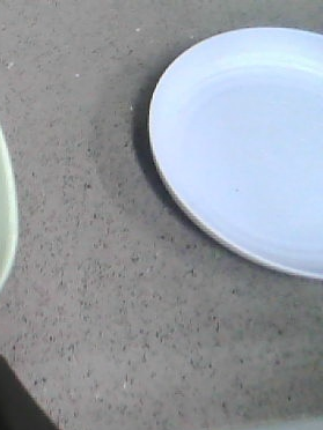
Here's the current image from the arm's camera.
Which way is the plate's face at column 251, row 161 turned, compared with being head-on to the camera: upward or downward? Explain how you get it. Normal (right, down, forward): x=0.29, y=-0.47, z=-0.83
Result: up
